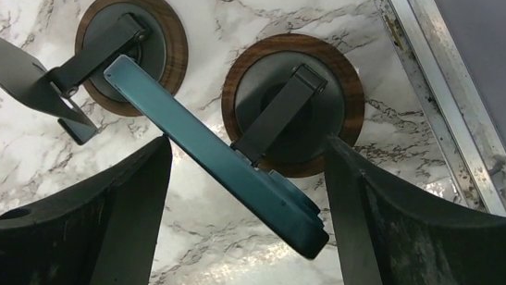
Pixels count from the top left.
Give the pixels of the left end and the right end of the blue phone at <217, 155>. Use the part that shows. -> <110, 65> and <324, 244>
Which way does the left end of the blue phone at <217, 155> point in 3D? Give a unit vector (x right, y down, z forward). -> x=-0.78, y=-0.63, z=0.06
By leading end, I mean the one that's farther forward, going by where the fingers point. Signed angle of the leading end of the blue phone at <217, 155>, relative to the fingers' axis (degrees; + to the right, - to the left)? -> -54
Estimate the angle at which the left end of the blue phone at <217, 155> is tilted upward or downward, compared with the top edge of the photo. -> 40 degrees up.
